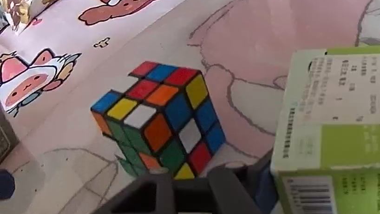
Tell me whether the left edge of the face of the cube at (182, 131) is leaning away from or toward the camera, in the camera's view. Toward the camera.
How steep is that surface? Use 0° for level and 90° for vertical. 89°.
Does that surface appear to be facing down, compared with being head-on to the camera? Yes.
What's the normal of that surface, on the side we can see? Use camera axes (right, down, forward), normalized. x=0.72, y=0.19, z=-0.67
